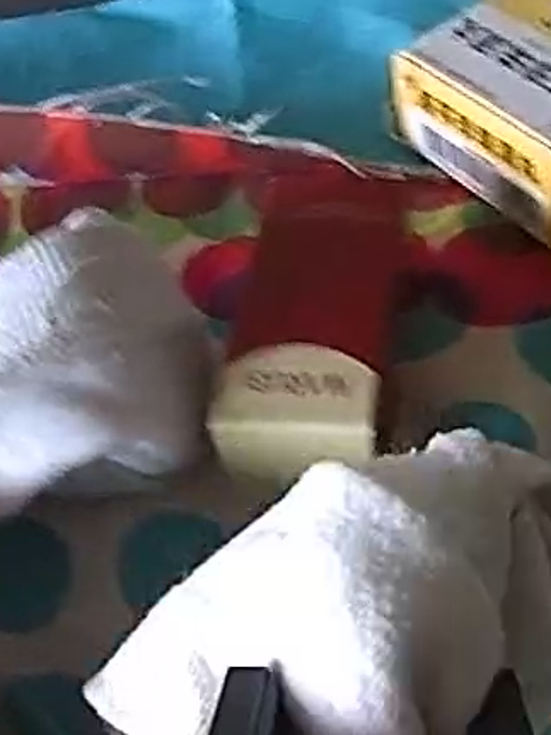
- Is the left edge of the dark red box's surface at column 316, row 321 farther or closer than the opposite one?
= Farther.
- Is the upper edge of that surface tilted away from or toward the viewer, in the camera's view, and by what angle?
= Away by 40°.
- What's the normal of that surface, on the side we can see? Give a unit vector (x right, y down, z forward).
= (-0.16, -0.60, -0.78)
